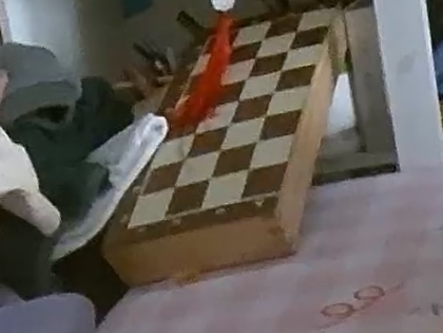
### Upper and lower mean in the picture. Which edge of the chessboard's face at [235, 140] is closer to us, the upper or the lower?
the lower edge

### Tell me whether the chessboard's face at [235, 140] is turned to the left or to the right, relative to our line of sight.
to the left

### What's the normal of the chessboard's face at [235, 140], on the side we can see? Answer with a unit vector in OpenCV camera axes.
x=-0.38, y=-0.72, z=-0.58

